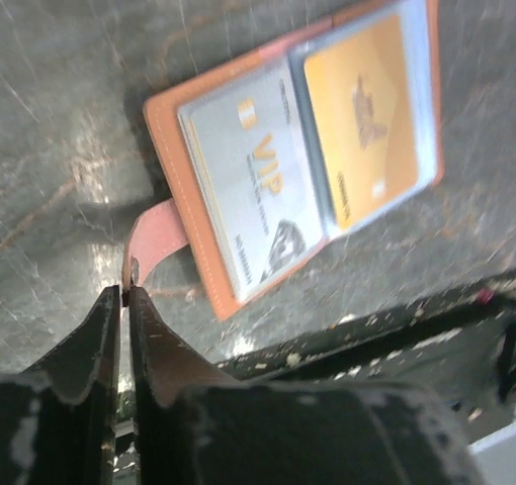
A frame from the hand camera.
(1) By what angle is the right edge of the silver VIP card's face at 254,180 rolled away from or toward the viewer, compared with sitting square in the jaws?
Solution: Away by 21°.
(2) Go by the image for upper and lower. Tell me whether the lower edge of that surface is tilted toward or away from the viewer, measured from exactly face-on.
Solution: Away.
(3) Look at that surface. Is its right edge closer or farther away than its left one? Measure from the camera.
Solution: Farther away.
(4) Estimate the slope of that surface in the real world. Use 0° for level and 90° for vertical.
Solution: 2°.
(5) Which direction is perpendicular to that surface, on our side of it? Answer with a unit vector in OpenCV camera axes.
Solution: x=0.61, y=0.24, z=-0.76
